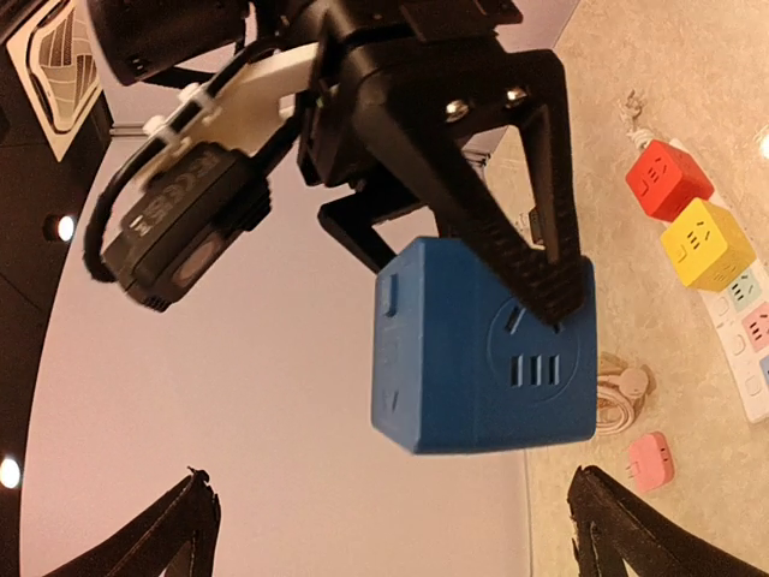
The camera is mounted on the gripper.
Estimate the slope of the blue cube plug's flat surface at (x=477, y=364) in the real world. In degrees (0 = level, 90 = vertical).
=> 90°
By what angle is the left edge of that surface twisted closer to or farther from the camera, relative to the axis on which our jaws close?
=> Closer to the camera by 12°
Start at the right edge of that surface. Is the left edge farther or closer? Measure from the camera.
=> Closer
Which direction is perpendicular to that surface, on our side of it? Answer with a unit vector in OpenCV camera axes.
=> x=0.20, y=-0.13, z=-0.97
